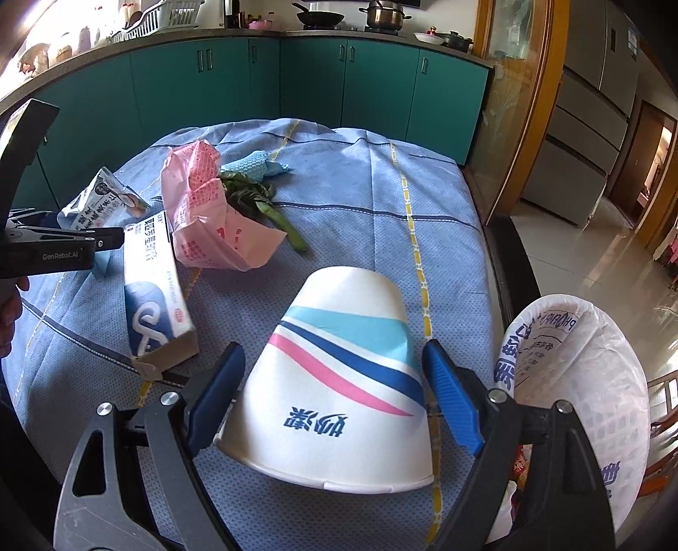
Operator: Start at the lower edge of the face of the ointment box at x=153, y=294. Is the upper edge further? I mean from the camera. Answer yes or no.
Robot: Yes
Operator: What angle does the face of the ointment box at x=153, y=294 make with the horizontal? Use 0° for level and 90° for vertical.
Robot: 1°
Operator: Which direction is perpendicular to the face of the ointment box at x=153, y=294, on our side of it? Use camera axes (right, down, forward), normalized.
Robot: x=0.05, y=-0.66, z=-0.75
